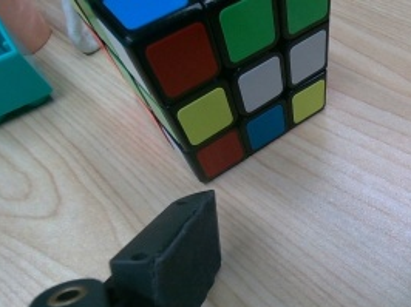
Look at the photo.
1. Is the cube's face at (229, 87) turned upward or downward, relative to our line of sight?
Downward
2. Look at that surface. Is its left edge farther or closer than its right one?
Closer
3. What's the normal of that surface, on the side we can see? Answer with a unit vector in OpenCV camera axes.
(0.48, 0.59, -0.65)
